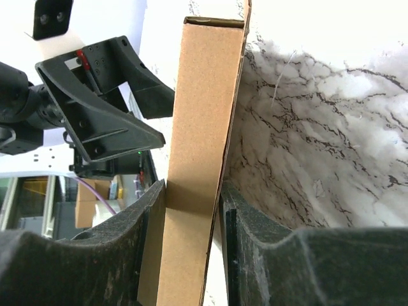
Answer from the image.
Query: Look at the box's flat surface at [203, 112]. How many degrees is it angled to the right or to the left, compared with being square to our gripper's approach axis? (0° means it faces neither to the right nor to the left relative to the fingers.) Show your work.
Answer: Normal (right, down, forward): (-0.16, 0.26, -0.95)
Fingers: (-0.01, -0.77, 0.64)
Result: to the left by 12°
